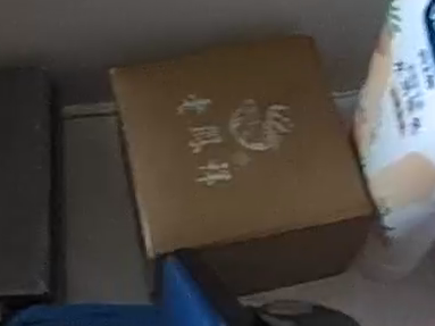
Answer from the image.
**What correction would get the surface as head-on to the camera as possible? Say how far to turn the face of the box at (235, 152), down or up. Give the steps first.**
Normal (right, down, forward): (0.04, -0.48, -0.88)
Result: Turn it down by 29°

